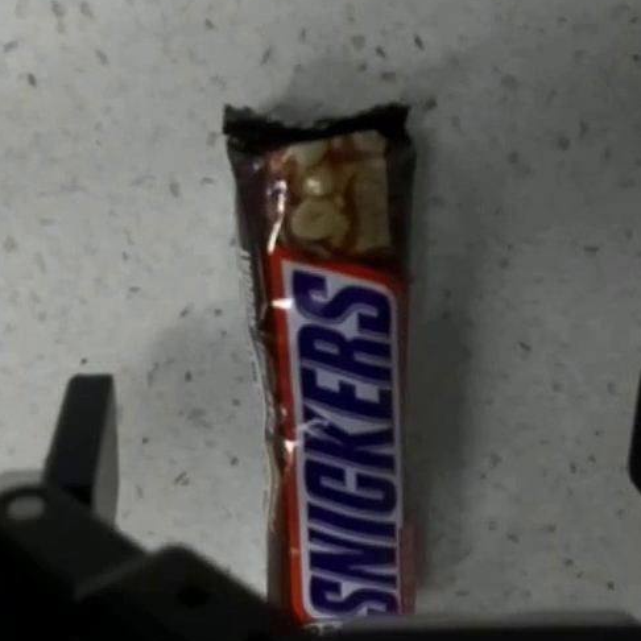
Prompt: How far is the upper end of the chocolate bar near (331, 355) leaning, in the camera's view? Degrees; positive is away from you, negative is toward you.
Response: -21

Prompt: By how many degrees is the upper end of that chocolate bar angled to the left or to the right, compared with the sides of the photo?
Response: 4° left

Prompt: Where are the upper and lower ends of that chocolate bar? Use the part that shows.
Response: (313, 100) and (350, 620)

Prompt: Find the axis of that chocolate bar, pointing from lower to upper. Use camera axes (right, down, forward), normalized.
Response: x=-0.07, y=-0.95, z=-0.29

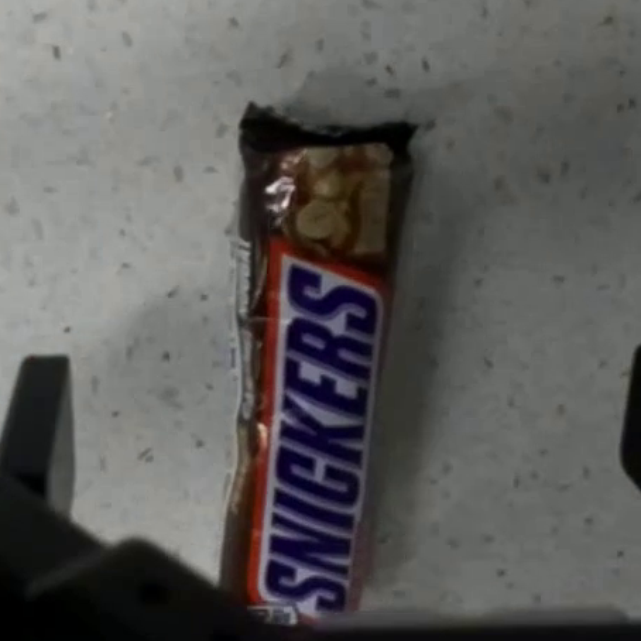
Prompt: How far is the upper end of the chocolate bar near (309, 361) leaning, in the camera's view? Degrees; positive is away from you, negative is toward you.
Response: -20

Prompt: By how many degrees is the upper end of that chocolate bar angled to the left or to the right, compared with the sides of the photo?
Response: 5° right

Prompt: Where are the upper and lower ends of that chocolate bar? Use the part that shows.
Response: (332, 110) and (286, 622)

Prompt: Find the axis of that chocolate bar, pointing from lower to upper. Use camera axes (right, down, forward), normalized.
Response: x=0.09, y=-0.95, z=-0.29

